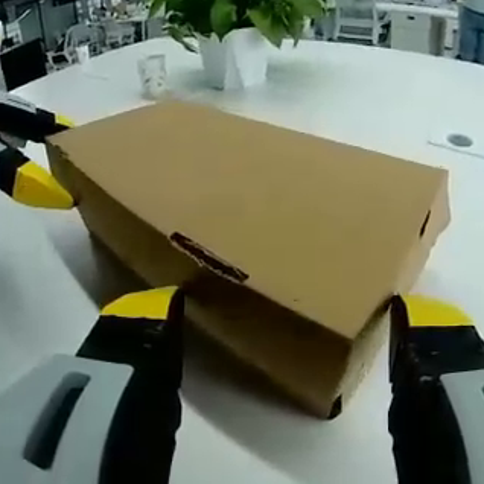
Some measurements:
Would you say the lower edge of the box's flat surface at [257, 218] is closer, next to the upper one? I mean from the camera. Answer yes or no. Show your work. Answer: Normal (right, down, forward): [-0.08, -0.73, -0.68]
Result: Yes.
